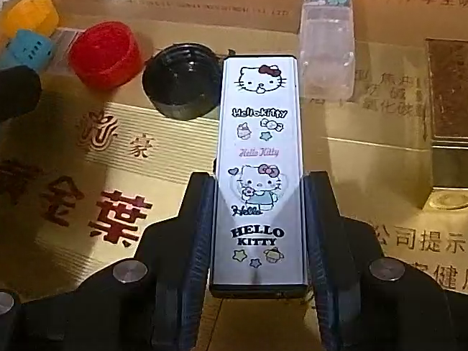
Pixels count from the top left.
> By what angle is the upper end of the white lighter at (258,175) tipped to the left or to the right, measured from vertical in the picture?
To the right by 2°.
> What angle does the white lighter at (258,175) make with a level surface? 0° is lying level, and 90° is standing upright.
2°.
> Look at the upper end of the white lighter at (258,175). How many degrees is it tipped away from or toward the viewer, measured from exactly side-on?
Away from the viewer by 29°.
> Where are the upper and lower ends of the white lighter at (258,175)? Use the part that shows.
(262,53) and (255,295)
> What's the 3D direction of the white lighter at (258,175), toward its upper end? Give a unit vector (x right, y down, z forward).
[0.06, -0.89, 0.44]
